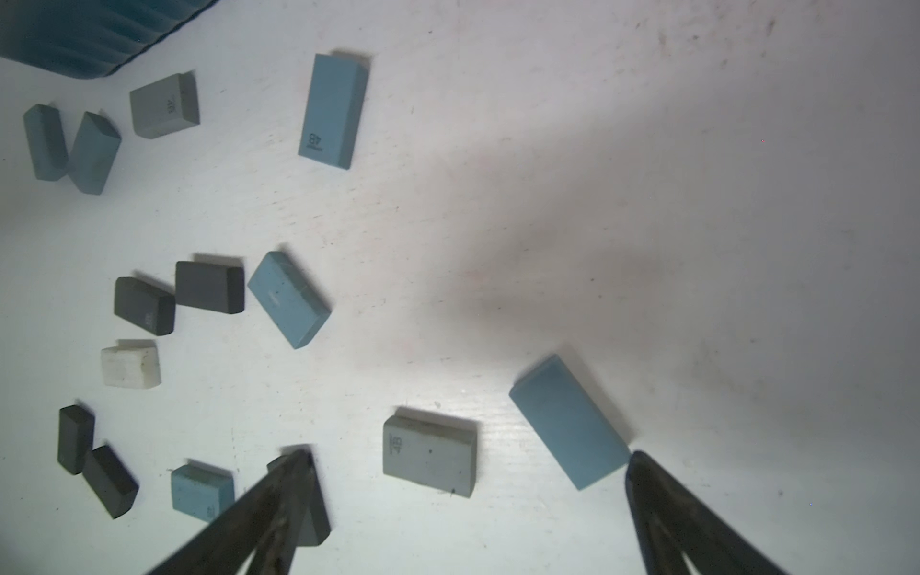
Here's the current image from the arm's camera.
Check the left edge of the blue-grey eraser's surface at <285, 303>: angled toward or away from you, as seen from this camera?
away
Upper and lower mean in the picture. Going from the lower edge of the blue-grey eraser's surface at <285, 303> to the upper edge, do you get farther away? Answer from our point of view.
nope
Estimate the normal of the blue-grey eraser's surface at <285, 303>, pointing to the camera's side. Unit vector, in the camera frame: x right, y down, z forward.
[-0.32, 0.08, -0.94]
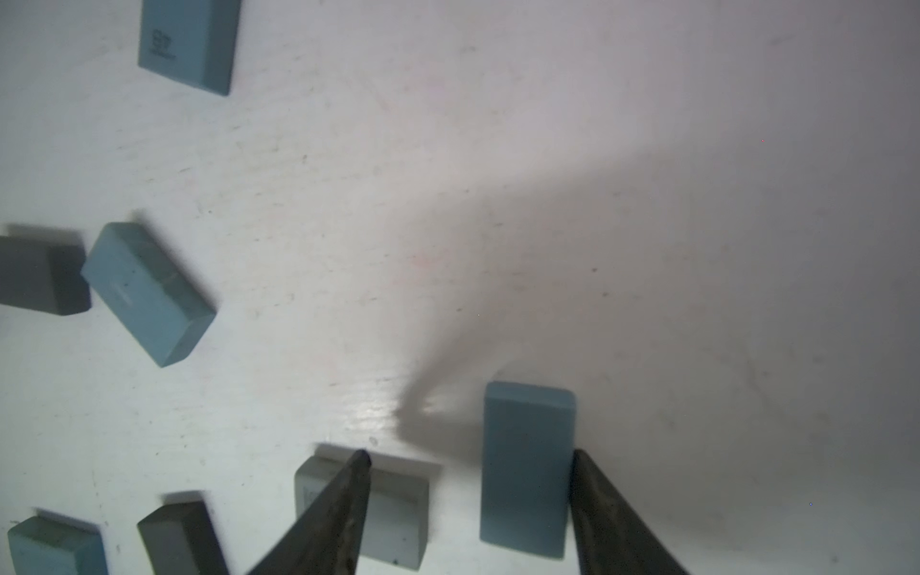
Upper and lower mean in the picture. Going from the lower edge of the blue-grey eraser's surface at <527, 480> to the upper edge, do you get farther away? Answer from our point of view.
nope
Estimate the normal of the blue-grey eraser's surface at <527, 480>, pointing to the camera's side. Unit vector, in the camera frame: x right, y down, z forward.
[-0.22, 0.14, -0.97]
